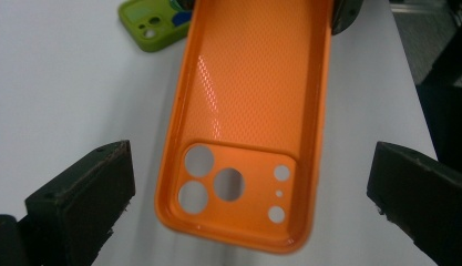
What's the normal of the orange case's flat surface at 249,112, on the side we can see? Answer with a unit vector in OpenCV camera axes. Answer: x=-0.10, y=-0.22, z=-0.97
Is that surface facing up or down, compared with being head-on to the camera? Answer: up
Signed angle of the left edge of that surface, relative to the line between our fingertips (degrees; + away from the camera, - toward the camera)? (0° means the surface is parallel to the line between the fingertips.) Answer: 6
